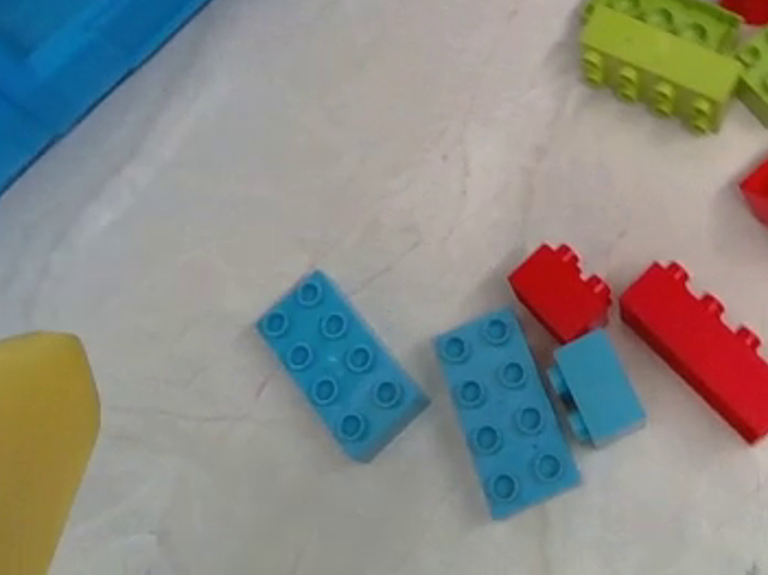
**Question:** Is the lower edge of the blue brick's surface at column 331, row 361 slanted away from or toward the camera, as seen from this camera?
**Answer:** Toward.

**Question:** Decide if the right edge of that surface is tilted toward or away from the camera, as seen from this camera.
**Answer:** Toward.

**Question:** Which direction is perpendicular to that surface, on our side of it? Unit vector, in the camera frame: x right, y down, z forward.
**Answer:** [-0.27, -0.21, -0.94]

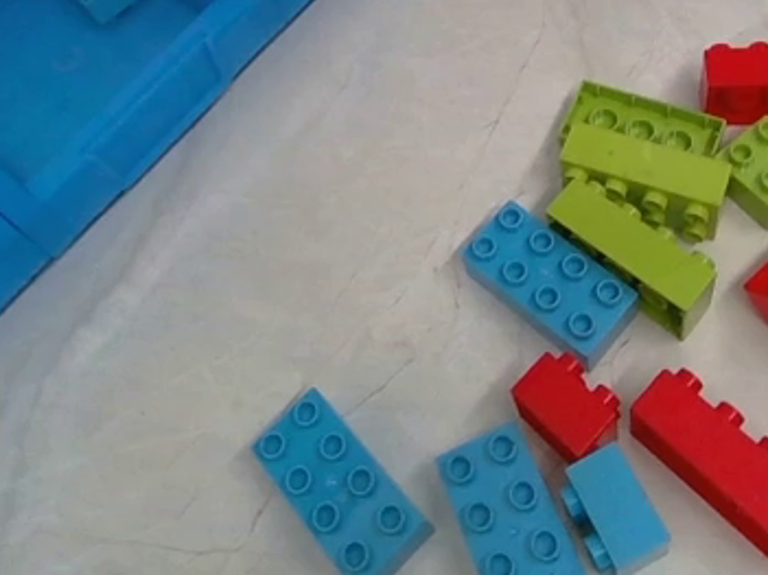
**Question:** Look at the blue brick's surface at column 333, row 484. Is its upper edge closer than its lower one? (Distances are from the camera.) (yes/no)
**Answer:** No.

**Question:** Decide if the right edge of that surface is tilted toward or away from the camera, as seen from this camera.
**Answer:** Toward.

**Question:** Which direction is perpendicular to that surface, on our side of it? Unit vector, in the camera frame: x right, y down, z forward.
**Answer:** [-0.22, -0.36, -0.91]

